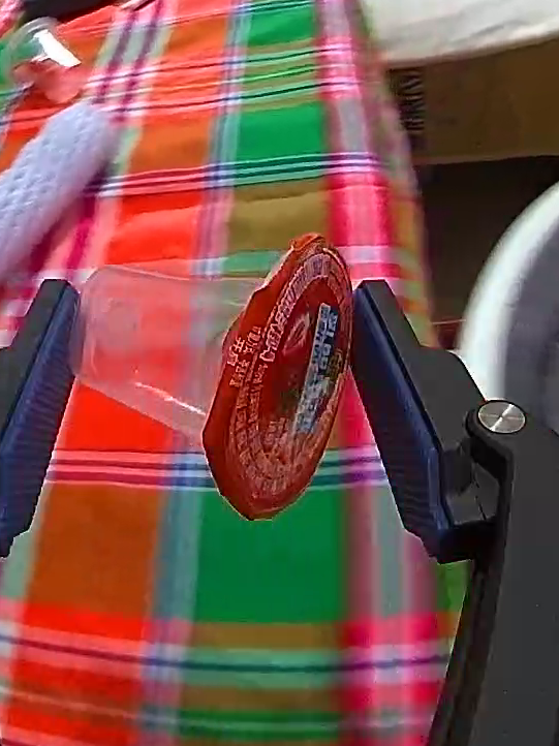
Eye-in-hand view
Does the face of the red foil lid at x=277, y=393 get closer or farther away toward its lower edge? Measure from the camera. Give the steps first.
Normal (right, down, forward): x=0.83, y=0.23, z=-0.50
Result: Farther away.
